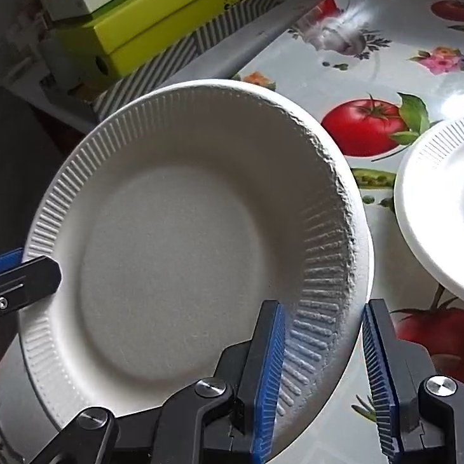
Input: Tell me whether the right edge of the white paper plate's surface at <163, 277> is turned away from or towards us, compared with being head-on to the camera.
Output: towards
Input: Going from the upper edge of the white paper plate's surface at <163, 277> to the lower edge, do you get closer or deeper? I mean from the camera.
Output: closer
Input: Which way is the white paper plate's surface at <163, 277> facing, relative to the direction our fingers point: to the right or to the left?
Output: left
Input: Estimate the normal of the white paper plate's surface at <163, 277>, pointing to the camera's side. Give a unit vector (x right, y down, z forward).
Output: x=-0.38, y=-0.43, z=-0.82
